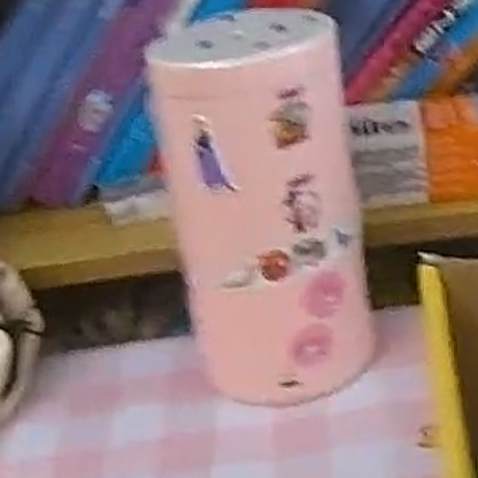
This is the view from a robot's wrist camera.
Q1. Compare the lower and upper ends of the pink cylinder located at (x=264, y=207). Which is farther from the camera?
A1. Lower

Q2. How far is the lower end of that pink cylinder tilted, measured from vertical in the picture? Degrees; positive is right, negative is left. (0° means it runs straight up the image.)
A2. 7

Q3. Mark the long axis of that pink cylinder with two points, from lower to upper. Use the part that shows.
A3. (x=293, y=403) and (x=242, y=11)

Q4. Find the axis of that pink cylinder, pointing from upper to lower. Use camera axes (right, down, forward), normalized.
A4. [0.15, 0.90, 0.42]

